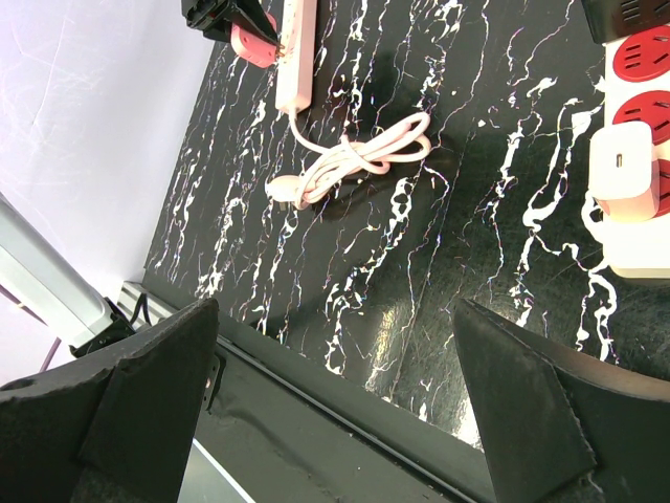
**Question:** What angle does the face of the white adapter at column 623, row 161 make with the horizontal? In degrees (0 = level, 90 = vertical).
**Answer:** 2°

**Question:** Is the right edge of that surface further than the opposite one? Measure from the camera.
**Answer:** No

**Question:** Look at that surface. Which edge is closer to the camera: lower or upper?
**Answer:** The lower edge

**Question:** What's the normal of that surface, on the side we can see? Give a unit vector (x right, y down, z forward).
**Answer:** [-0.66, -0.21, -0.72]

